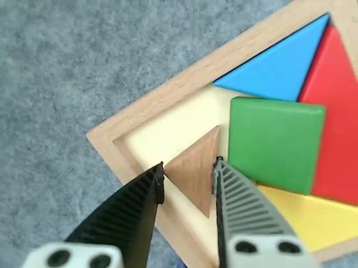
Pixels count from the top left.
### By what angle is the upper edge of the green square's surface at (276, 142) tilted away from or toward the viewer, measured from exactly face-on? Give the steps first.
Normal (right, down, forward): x=-0.36, y=0.34, z=-0.87
Result: Toward by 22°.

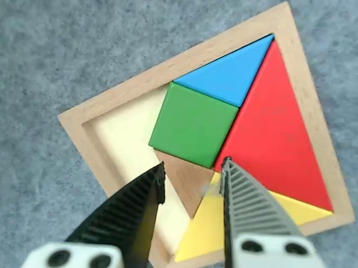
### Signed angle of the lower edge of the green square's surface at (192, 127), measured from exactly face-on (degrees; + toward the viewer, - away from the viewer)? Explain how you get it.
Normal (right, down, forward): x=-0.11, y=0.30, z=-0.95
Result: -16

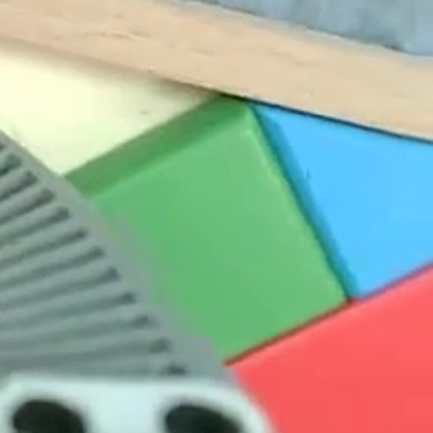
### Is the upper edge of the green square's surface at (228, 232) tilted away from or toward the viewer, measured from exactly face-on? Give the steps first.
Normal (right, down, forward): x=0.38, y=0.44, z=-0.81
Result: Toward.

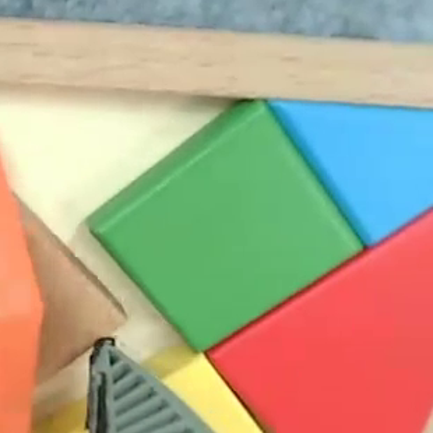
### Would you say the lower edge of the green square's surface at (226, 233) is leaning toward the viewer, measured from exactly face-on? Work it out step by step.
Normal (right, down, forward): x=0.30, y=0.31, z=-0.90
Result: No.

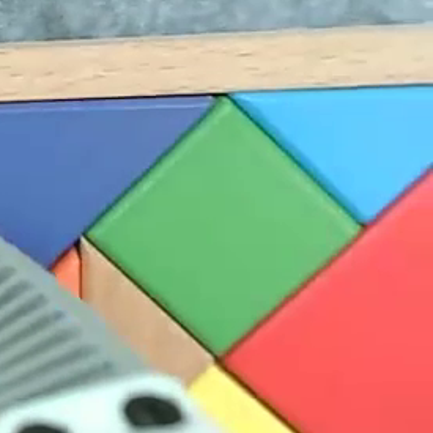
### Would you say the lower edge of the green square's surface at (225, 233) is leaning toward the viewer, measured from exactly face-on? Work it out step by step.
Normal (right, down, forward): x=0.30, y=0.30, z=-0.90
Result: No.

